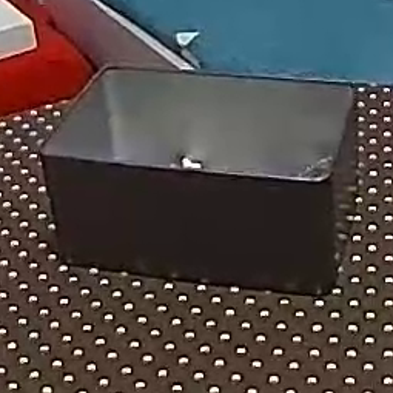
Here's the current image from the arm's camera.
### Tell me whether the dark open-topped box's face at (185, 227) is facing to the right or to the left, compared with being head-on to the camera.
left

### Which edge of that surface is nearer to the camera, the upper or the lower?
upper

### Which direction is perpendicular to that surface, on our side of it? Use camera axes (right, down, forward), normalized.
x=-0.29, y=0.56, z=-0.78

